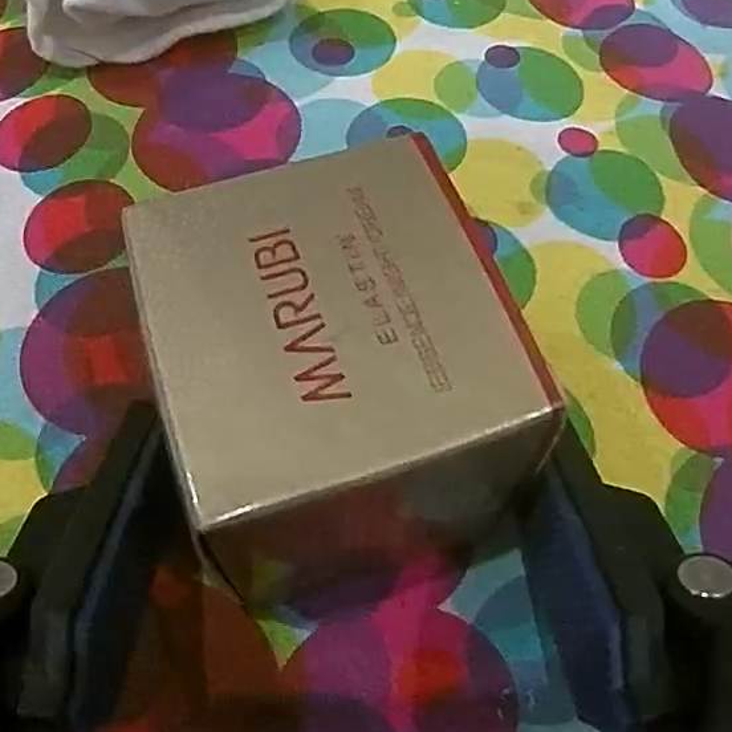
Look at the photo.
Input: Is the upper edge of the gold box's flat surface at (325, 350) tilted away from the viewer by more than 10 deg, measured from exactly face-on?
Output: Yes.
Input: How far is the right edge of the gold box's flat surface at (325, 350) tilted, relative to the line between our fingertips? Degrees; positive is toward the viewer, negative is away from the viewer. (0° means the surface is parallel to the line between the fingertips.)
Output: 3
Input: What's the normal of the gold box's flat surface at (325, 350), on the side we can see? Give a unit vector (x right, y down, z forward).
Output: (-0.01, -0.44, -0.90)
